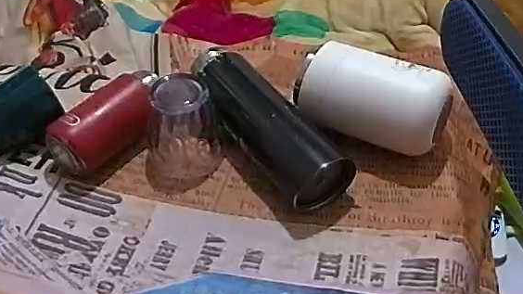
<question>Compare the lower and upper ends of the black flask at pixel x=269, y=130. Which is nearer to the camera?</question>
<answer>The lower end.</answer>
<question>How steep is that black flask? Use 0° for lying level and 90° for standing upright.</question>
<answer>2 degrees.</answer>
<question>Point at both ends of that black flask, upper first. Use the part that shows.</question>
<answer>x=204, y=54 and x=337, y=202</answer>
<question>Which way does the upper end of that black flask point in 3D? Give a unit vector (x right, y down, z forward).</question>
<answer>[-0.52, -0.64, 0.57]</answer>
